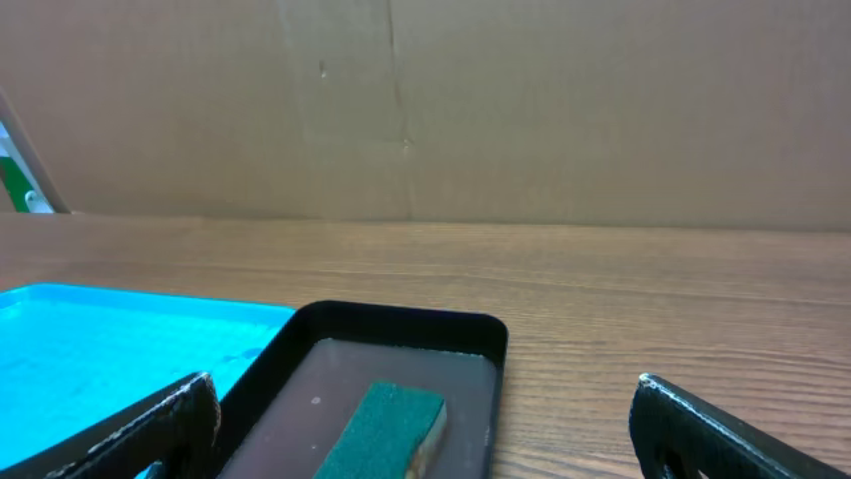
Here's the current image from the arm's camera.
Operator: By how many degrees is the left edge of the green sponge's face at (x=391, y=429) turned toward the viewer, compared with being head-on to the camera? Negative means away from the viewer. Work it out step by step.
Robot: Normal (right, down, forward): x=-0.04, y=-0.90, z=-0.43
Result: -6
